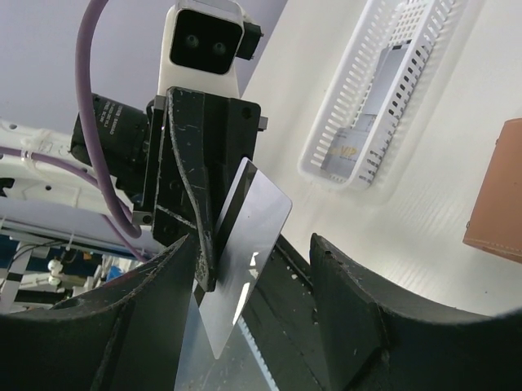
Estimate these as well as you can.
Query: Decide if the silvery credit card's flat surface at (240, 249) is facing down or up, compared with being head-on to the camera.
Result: Up
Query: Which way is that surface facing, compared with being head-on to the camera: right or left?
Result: Left
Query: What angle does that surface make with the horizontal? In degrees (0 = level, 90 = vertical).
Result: 6 deg
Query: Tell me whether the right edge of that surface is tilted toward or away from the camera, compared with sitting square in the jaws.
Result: Toward
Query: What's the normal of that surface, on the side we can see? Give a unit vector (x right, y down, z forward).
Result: x=-0.82, y=-0.21, z=-0.54
